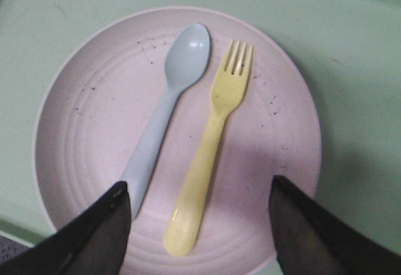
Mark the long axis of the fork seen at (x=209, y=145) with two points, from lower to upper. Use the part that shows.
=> (x=173, y=255) and (x=243, y=42)
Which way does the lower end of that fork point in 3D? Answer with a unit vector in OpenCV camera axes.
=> [-0.32, 0.94, -0.11]
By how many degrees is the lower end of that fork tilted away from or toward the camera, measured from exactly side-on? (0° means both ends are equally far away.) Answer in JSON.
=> {"direction": "toward", "degrees": 6}
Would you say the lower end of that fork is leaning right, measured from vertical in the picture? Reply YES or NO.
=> NO
